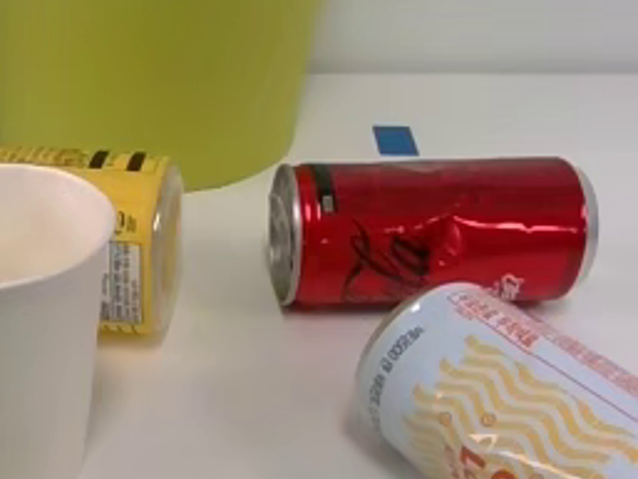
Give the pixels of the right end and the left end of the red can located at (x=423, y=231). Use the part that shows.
(x=597, y=222) and (x=268, y=238)
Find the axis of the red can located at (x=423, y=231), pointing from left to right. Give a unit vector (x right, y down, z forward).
[0.97, -0.04, 0.23]
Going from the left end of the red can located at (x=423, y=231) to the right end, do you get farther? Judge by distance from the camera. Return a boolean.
True
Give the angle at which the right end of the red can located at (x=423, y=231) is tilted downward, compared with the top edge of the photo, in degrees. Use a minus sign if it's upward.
-3
